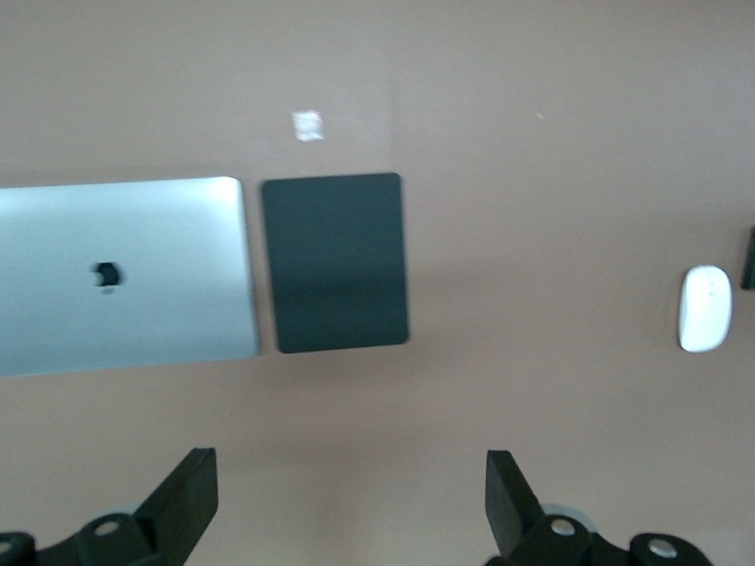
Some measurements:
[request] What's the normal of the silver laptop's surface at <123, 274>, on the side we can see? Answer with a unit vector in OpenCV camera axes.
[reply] (0.07, 0.22, -0.97)
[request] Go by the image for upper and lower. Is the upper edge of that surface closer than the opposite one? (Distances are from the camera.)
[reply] Yes.
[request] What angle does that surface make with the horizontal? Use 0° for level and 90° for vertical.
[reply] 1°.
